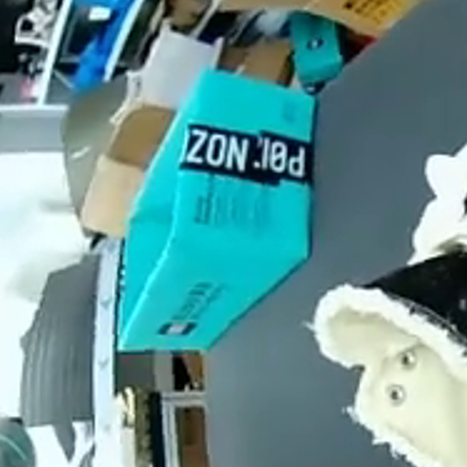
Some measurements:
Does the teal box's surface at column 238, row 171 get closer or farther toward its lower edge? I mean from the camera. closer
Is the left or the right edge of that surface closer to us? left
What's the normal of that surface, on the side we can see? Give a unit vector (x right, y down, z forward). x=0.36, y=-0.43, z=-0.83
